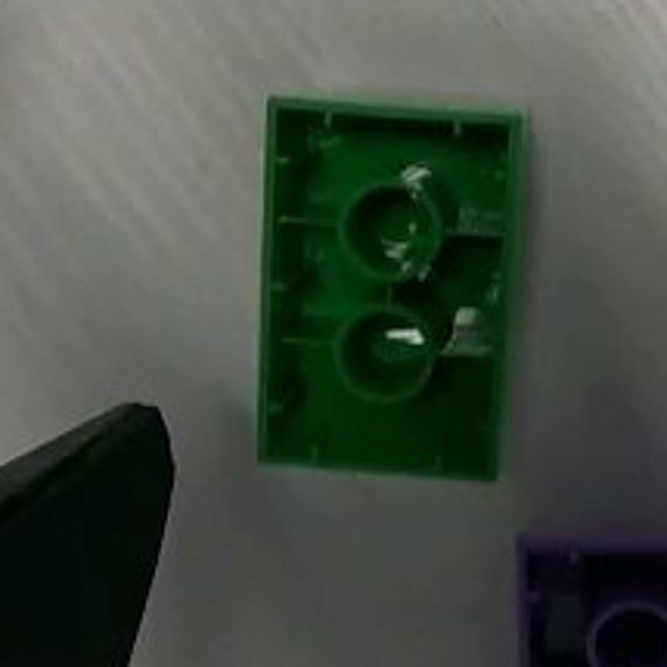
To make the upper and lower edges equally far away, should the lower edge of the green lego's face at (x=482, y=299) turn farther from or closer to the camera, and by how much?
Turn it closer to the camera by 5 degrees.
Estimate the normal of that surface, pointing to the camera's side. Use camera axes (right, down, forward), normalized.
x=-0.21, y=0.12, z=-0.97
